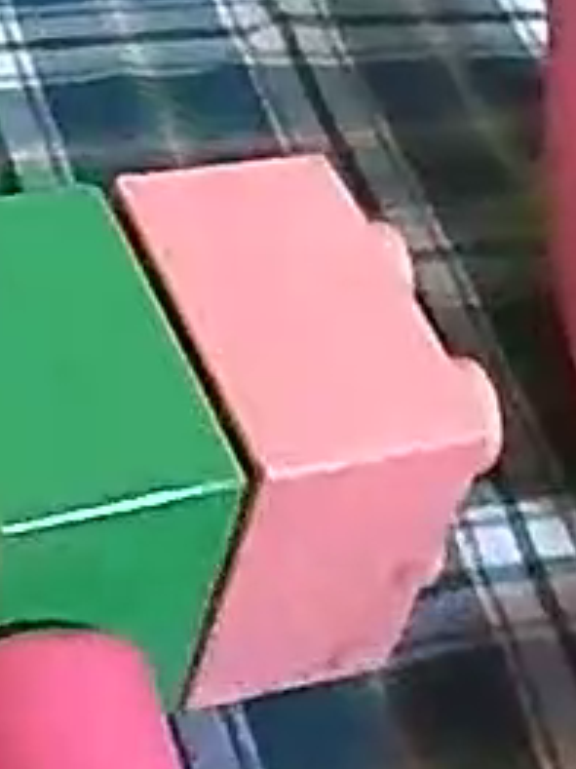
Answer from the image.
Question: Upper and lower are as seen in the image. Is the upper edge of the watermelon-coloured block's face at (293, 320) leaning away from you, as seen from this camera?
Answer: Yes

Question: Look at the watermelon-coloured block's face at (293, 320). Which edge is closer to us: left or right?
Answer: The left edge

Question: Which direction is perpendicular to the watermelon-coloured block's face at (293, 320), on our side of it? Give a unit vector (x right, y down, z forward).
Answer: [0.24, -0.64, -0.73]

